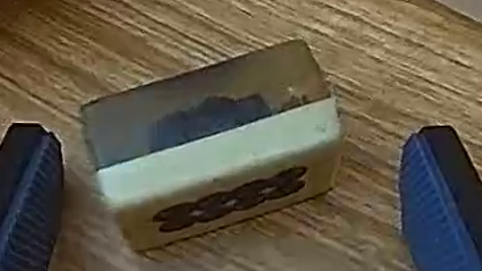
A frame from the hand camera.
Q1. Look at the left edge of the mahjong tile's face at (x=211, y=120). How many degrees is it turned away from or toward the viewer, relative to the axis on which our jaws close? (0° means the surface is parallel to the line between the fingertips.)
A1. 4° away

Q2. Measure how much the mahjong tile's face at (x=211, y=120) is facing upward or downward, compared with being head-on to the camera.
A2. 32° up

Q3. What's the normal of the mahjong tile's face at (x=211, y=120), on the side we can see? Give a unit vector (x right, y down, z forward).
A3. [-0.04, -0.52, -0.85]

